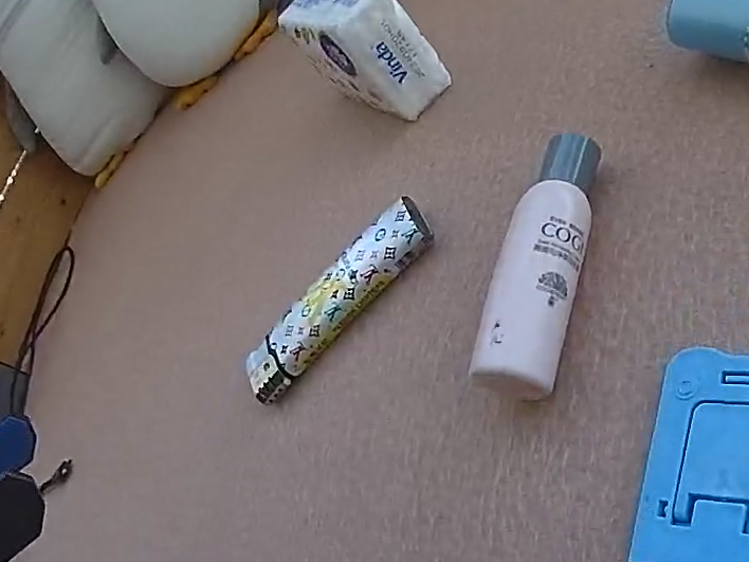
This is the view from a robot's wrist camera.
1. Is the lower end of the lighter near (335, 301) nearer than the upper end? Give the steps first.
Ends: lower (253, 395); upper (424, 214)
Axis, upper to lower (right, down, forward): (-0.70, 0.66, 0.27)
Result: no
